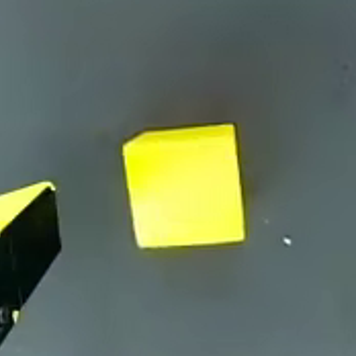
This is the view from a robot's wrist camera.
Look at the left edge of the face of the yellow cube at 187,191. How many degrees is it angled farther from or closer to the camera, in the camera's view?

5° farther from the camera

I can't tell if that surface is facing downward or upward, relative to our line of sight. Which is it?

downward

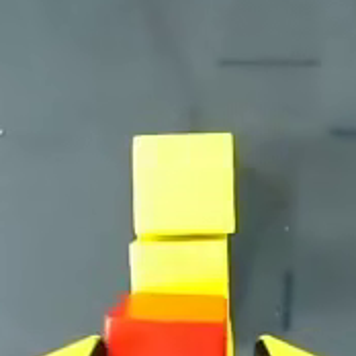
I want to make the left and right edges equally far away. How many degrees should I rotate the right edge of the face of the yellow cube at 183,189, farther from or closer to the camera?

turn it 4° farther from the camera

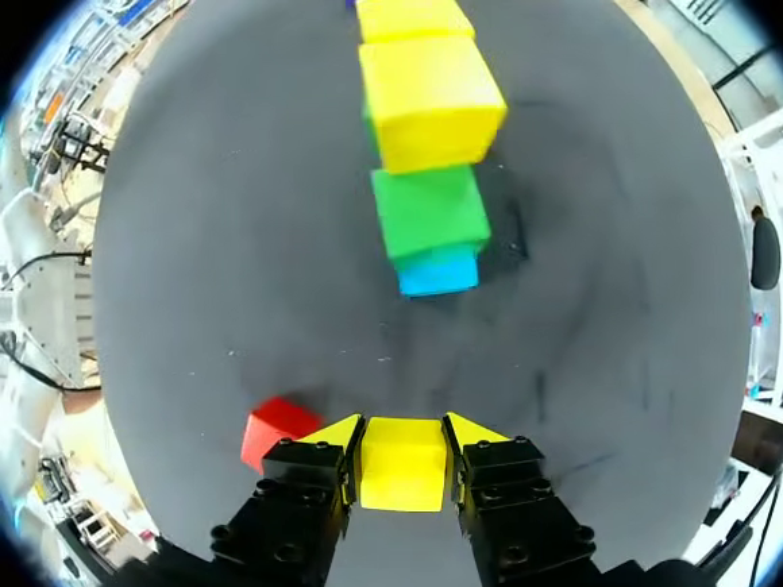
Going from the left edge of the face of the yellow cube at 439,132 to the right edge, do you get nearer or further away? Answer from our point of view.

further away

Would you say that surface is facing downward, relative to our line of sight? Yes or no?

yes

